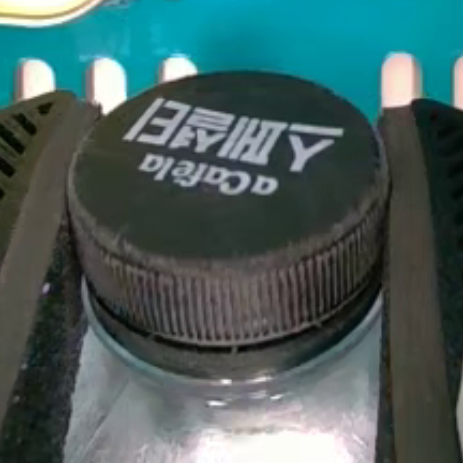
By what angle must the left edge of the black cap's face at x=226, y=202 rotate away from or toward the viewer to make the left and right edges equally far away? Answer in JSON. {"turn": "toward", "degrees": 5}
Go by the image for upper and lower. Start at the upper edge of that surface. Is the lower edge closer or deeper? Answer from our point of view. closer
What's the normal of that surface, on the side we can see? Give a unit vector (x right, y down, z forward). x=-0.06, y=-0.72, z=-0.69
